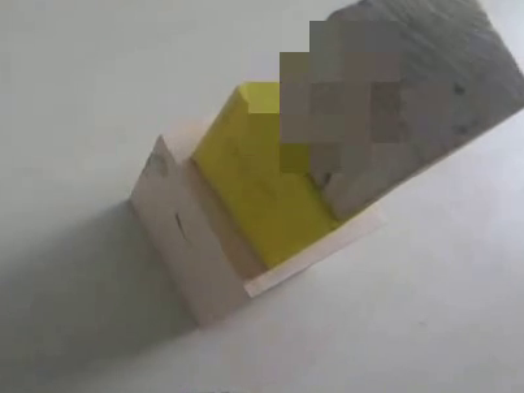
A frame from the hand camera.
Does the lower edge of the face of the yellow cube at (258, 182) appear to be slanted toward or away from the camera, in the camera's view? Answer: Away
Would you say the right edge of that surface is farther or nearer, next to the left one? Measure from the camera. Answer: Nearer
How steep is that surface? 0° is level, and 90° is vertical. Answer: 90°
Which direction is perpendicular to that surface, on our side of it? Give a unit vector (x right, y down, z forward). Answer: x=-0.74, y=0.44, z=-0.50
